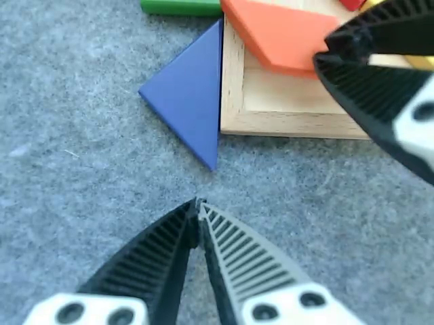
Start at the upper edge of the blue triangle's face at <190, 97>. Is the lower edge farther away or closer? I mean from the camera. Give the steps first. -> Normal (right, down, forward): [0.03, -0.08, -1.00]
Result: Closer
